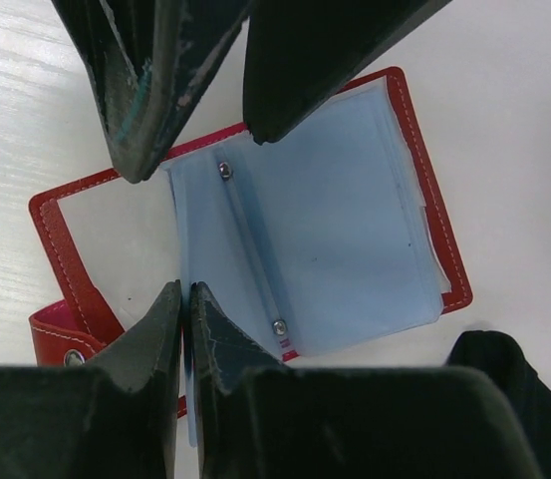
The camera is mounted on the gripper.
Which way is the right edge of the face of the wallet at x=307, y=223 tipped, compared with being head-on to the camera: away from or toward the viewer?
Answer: Away from the viewer
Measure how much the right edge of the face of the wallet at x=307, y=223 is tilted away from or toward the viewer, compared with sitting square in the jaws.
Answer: 0 degrees
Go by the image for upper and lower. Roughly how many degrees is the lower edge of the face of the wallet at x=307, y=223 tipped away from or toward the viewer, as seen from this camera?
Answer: 3 degrees away from the viewer
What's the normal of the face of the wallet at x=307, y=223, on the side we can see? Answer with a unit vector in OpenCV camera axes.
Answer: (0.19, 0.08, -0.98)
